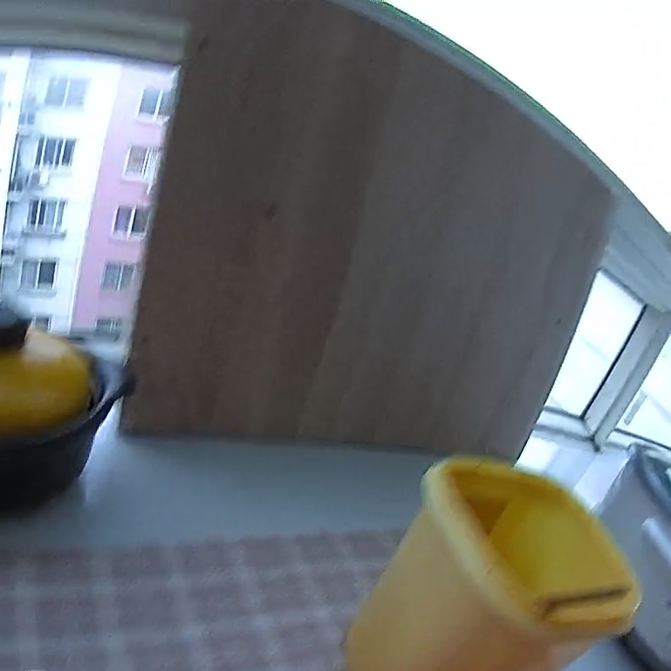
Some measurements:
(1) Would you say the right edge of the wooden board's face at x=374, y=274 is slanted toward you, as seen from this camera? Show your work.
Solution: Normal (right, down, forward): x=0.51, y=0.34, z=-0.79
Result: No
